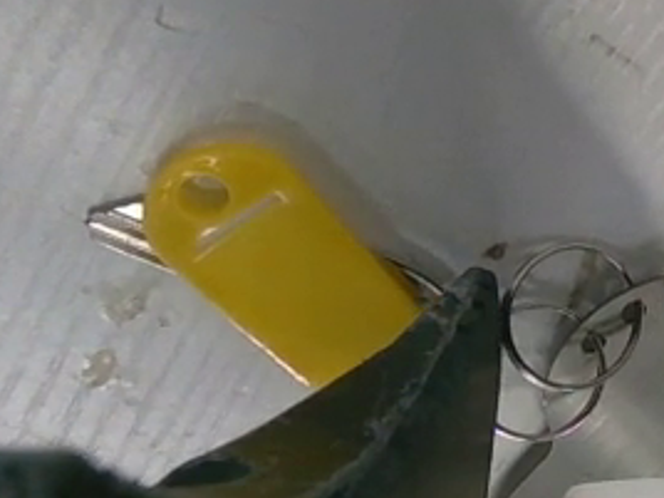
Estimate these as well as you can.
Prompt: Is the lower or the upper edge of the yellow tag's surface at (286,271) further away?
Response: the lower edge

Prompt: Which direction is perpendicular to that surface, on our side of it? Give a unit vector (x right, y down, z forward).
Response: (0.05, 0.48, -0.88)

